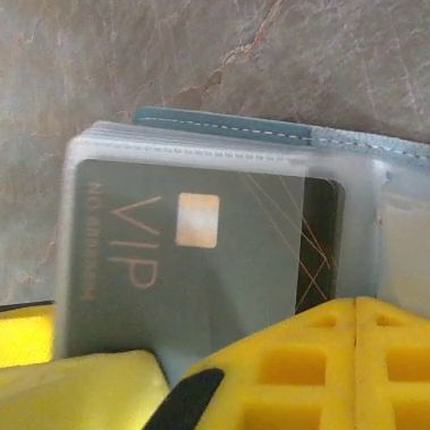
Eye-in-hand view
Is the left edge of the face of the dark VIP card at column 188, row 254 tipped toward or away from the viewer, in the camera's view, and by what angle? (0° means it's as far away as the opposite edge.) 27° away
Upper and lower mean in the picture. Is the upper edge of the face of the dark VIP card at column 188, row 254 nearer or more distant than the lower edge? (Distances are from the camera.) nearer
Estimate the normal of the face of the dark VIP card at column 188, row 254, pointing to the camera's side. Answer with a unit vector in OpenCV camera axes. (-0.39, 0.17, -0.90)
